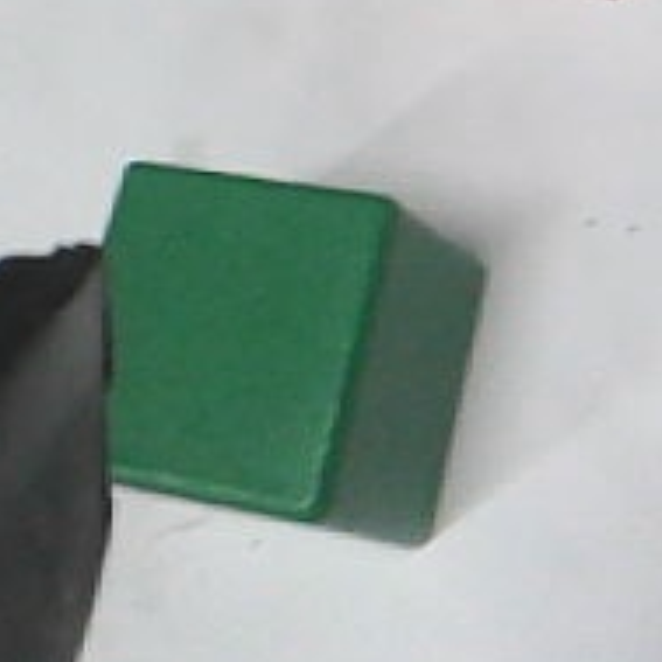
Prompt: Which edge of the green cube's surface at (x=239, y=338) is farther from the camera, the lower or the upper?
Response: upper

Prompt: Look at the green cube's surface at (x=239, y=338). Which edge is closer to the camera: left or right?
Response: right

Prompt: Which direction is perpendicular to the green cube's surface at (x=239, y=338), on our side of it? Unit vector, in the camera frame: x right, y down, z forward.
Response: (-0.39, -0.17, -0.91)

